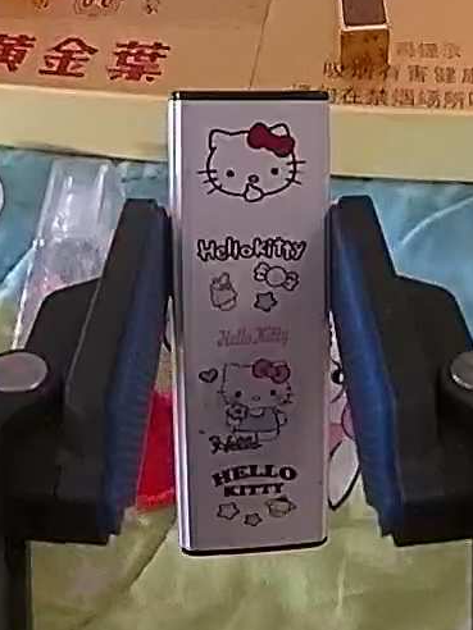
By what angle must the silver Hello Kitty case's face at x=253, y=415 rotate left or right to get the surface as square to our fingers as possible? Turn it left by 11°
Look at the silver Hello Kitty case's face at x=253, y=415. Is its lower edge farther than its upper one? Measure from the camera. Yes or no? Yes
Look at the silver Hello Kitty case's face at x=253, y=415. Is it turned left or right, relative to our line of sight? Right
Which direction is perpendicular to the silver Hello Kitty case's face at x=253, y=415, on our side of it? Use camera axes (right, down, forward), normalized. [0.16, 0.25, -0.95]
